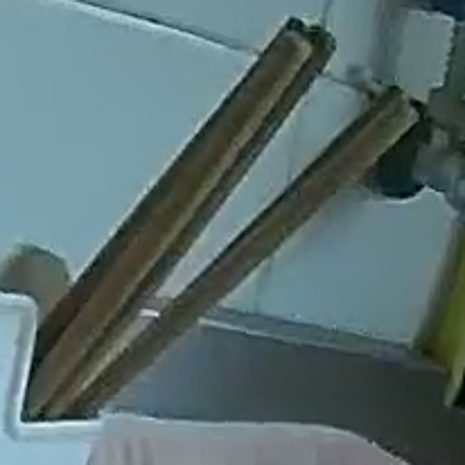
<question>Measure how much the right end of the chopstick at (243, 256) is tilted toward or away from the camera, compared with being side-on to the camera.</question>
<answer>Toward by 8 degrees</answer>
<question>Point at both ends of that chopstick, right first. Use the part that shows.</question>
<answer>(412, 97) and (70, 416)</answer>
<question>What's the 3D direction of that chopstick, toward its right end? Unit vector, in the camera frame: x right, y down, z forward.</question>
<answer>[0.73, -0.68, -0.13]</answer>
